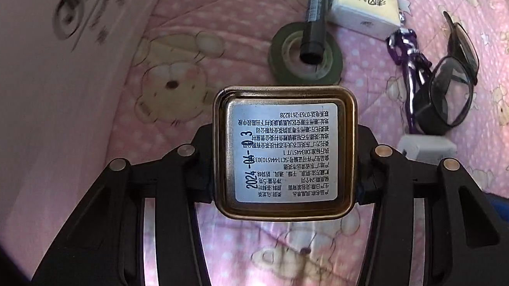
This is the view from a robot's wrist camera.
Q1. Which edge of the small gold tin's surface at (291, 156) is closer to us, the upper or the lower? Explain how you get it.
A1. Normal (right, down, forward): x=-0.06, y=0.17, z=-0.98
Result: Upper

